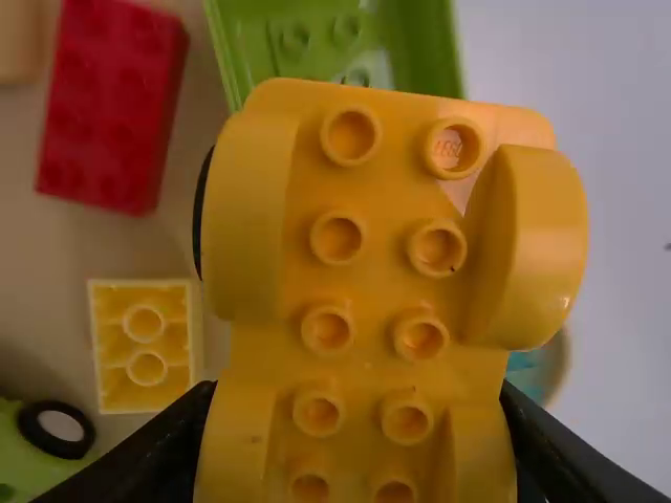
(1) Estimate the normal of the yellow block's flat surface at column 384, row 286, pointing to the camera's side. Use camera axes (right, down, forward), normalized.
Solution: x=-0.01, y=0.19, z=-0.98
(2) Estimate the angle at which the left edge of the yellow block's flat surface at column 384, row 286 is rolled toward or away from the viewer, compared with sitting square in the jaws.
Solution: 1° toward the viewer.
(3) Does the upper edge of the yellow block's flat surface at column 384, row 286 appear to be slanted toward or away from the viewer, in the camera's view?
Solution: Toward the viewer.
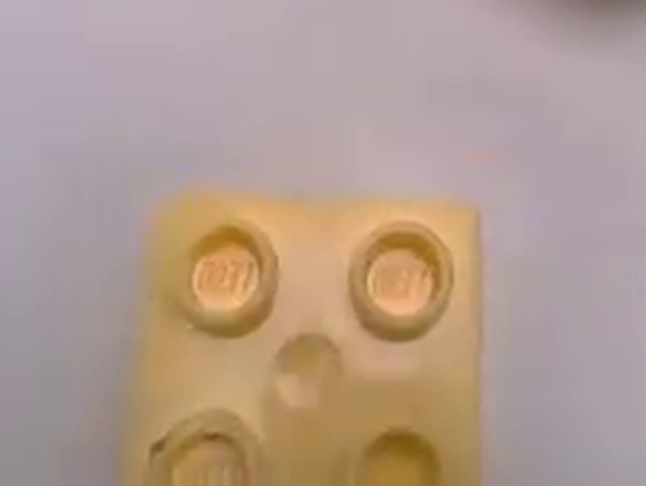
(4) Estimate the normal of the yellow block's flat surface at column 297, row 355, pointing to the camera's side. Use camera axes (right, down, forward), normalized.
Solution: x=-0.02, y=-0.20, z=-0.98
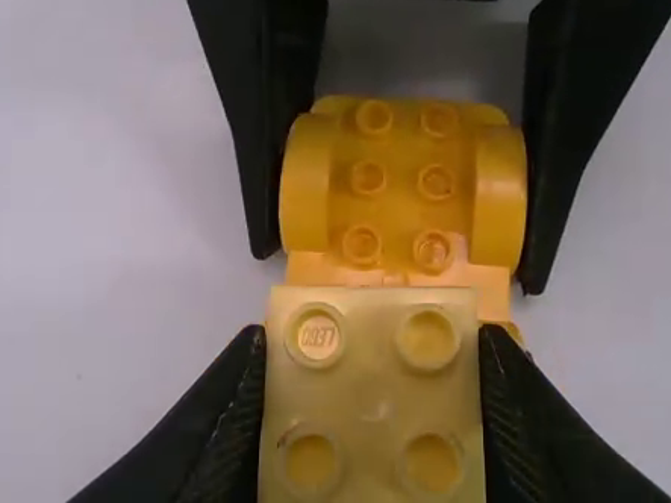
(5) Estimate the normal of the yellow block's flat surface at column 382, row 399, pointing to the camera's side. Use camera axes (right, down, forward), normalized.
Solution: x=-0.08, y=-0.07, z=-0.99
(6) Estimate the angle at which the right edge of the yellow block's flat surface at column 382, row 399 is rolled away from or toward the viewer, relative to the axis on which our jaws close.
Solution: 2° toward the viewer.
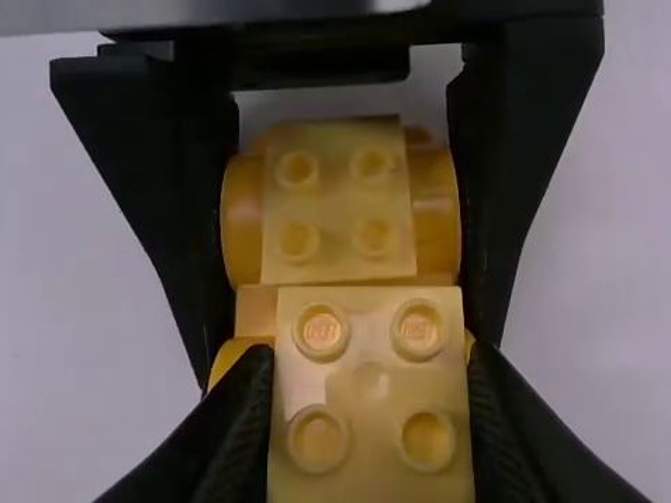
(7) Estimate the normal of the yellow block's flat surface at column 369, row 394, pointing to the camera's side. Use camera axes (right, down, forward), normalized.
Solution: x=-0.03, y=-0.30, z=-0.95
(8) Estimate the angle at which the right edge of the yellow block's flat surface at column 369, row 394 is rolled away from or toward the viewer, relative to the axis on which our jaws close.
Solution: 2° away from the viewer.
